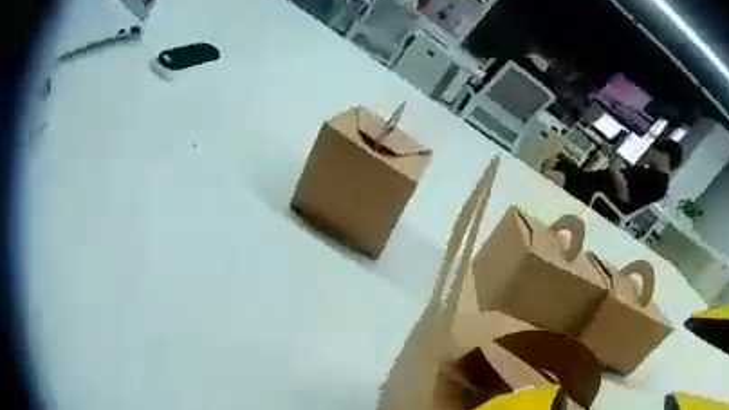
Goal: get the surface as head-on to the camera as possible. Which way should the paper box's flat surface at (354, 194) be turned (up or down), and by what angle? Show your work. Normal (right, down, forward): [-0.28, 0.39, -0.88]
Result: Turn it up by 22 deg.
